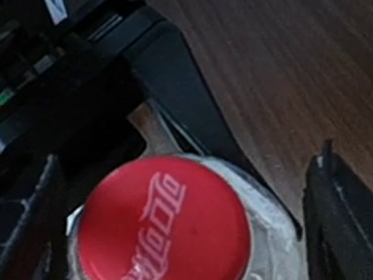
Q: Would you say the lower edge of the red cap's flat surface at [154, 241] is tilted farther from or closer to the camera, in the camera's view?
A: Closer to the camera
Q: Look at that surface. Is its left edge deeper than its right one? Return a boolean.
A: True
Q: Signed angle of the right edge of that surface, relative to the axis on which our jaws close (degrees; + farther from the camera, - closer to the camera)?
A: -5
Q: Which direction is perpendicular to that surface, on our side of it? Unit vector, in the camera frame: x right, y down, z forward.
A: (-0.09, -0.33, -0.94)
